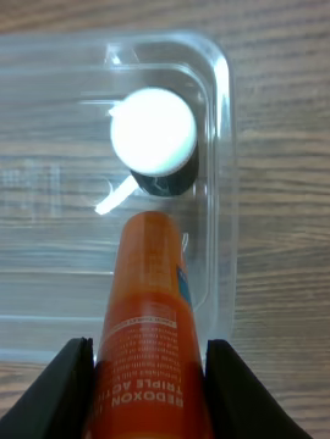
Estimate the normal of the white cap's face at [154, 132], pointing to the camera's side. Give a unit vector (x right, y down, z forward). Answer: [0.01, 0.14, -0.99]
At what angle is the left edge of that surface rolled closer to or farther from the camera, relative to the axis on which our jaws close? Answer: Farther by 2 degrees.
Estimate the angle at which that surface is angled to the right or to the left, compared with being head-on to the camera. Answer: Left by 1 degree.
